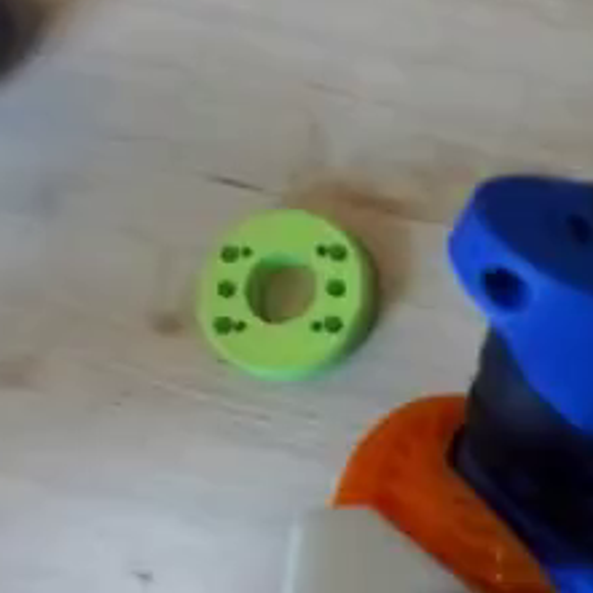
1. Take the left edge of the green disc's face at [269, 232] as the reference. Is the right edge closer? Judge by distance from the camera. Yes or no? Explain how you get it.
Normal (right, down, forward): (-0.34, -0.29, -0.89)
Result: Yes
